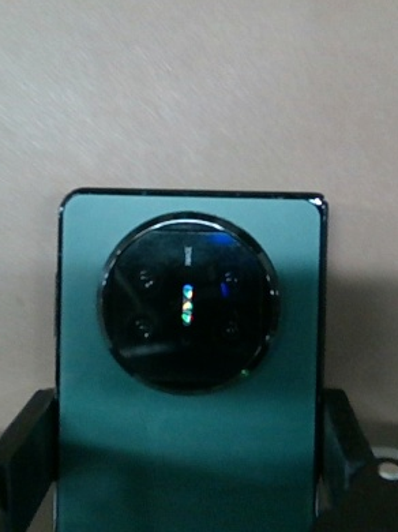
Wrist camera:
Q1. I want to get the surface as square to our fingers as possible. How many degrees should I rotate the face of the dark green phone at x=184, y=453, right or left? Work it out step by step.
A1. Normal (right, down, forward): [-0.03, 0.12, -0.99]
Fingers: [0.05, -0.19, 0.98]
Result: Turn it 1 degree left.

